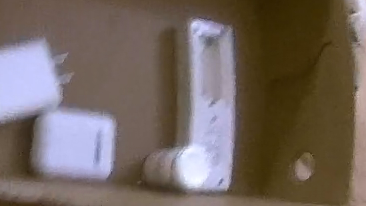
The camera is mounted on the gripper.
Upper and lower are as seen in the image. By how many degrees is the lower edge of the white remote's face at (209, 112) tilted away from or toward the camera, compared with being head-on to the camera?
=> 7° toward.
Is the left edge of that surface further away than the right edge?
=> No.
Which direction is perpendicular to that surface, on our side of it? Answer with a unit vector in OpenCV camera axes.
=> (0.60, -0.11, -0.79)
